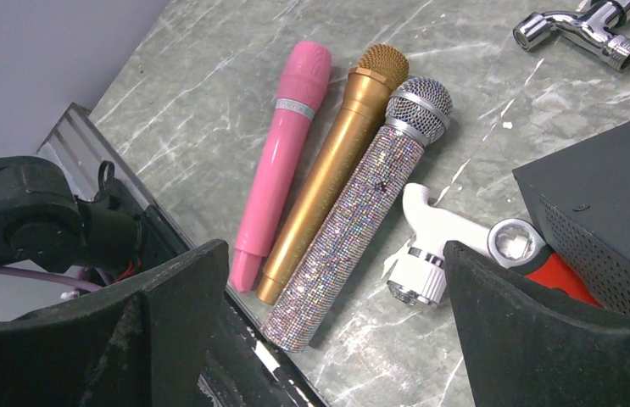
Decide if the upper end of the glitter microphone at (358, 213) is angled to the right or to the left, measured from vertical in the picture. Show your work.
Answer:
Ends: upper (437, 81); lower (277, 345)
Result: Right.
